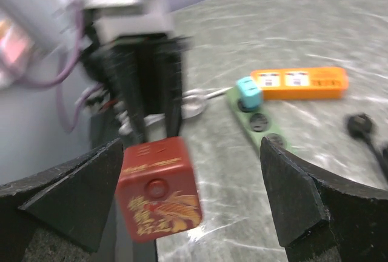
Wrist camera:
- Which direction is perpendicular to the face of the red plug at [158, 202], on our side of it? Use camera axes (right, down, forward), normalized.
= (0.17, 0.33, -0.93)
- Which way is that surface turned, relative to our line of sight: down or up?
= down
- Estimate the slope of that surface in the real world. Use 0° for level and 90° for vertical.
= 54°
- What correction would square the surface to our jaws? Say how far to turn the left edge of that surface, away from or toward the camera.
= turn it away from the camera by 12°
